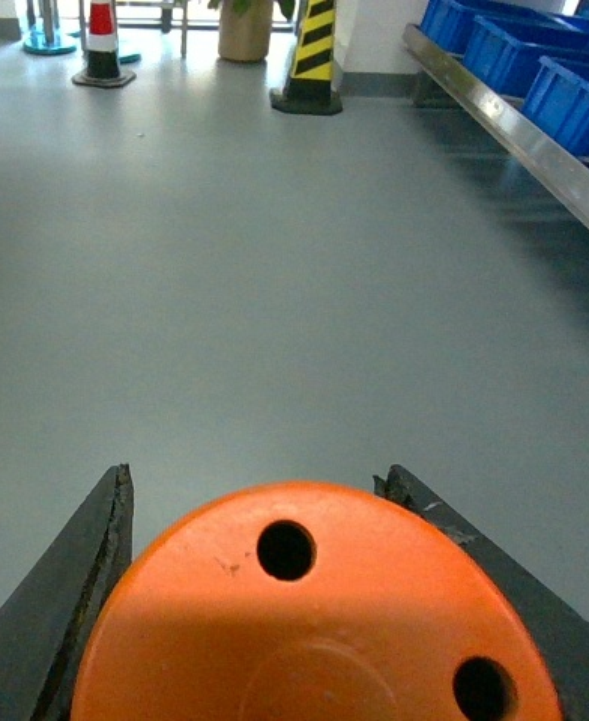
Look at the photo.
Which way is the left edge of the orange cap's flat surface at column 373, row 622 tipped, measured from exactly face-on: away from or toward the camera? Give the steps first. Normal (right, down, forward): [0.18, -0.44, -0.88]
Result: toward the camera
